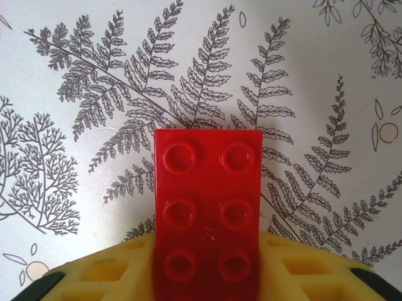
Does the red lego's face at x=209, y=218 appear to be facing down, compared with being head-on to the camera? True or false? true
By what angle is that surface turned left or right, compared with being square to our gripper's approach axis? left by 1°
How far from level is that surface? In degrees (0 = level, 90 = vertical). 2°
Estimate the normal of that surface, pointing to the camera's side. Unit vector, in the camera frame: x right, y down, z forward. [-0.02, 0.08, -1.00]
